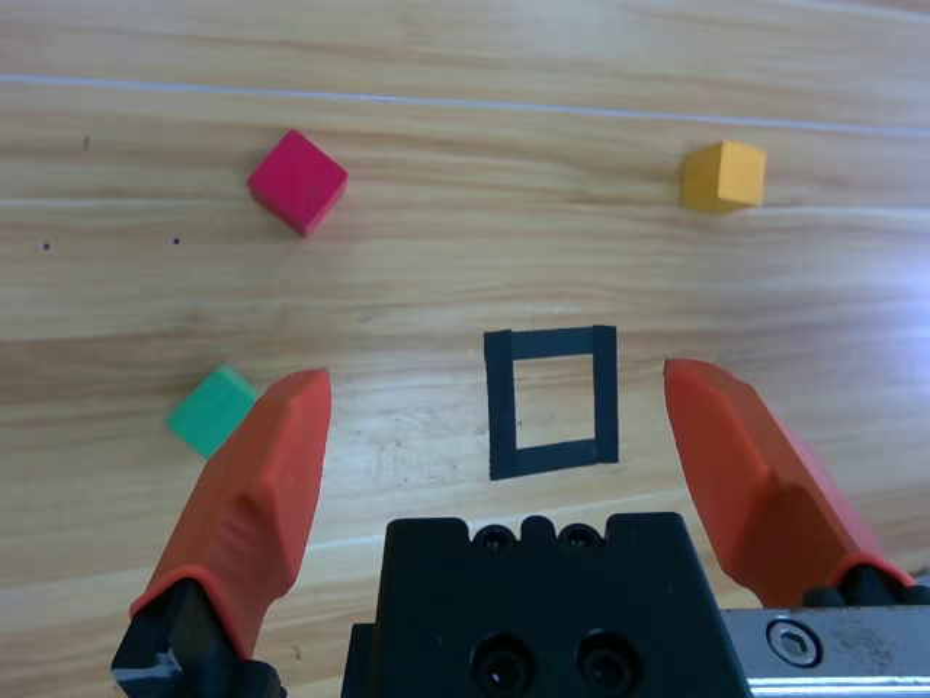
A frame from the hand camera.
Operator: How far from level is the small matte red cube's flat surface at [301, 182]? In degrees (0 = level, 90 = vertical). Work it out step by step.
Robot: Normal (right, down, forward): (0.27, 0.03, -0.96)
Up: (0.28, 0.04, -0.96)
Result: 1 degree
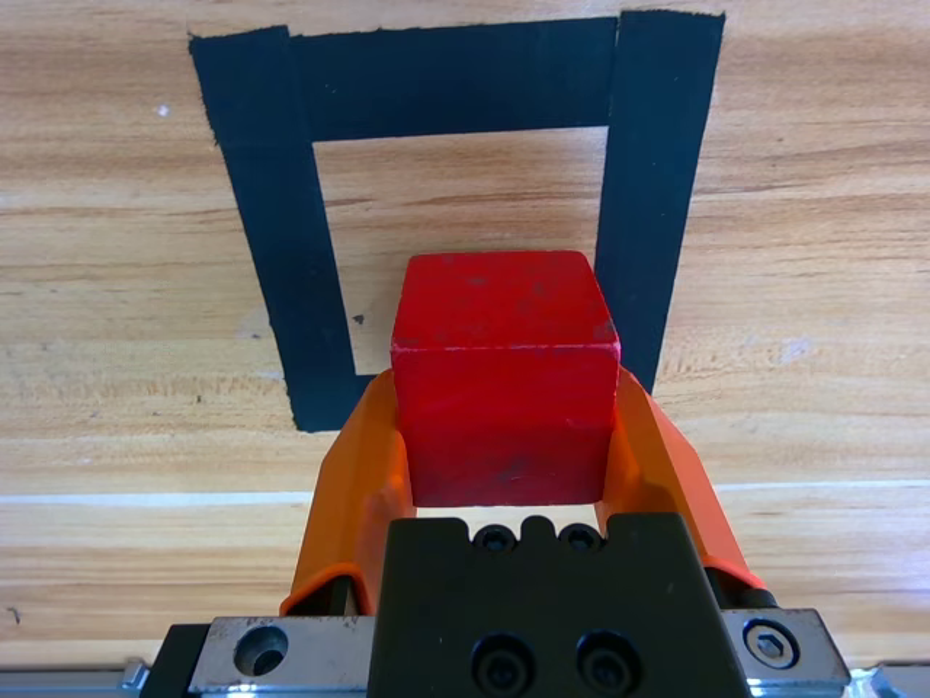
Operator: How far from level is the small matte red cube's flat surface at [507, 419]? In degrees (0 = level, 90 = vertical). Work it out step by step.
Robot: Normal (right, down, forward): (-0.02, 0.57, -0.82)
Up: (-0.01, 0.57, -0.82)
Result: 1 degree
